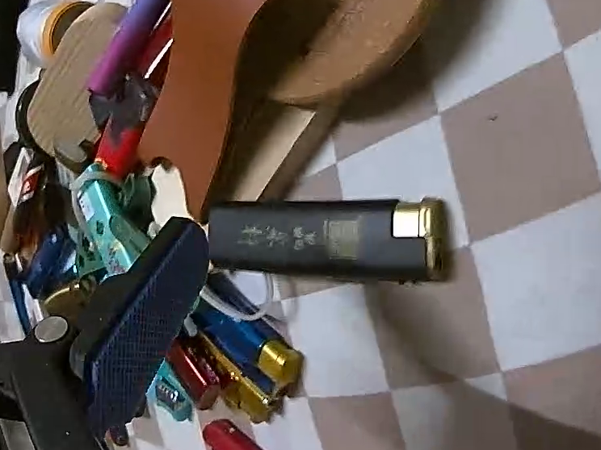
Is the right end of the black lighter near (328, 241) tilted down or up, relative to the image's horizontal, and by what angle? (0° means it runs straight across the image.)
Down by 2°.
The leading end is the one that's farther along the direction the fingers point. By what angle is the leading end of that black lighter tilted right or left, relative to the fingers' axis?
Left by 74°.
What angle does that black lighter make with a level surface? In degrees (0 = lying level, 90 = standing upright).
8°.
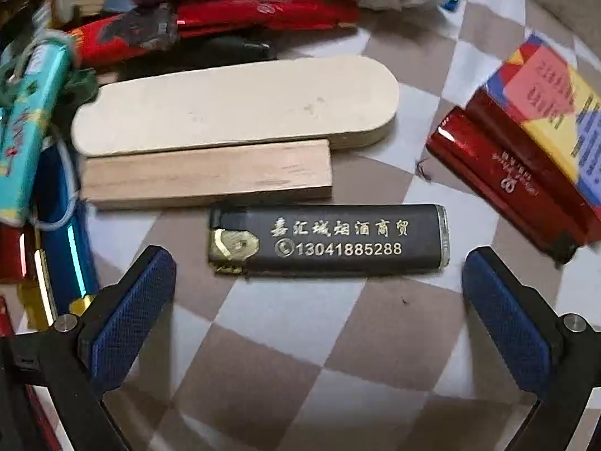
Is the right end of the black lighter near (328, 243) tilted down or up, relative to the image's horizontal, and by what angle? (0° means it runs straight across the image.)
0°.
